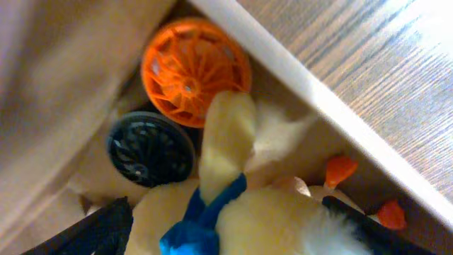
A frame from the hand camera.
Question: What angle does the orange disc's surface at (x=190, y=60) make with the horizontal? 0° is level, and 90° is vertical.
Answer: 9 deg

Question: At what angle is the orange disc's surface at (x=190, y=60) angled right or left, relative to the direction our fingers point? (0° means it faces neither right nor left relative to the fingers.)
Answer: 1 deg right

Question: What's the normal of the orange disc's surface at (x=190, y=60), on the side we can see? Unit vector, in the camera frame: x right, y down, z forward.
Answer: x=0.00, y=0.34, z=-0.94

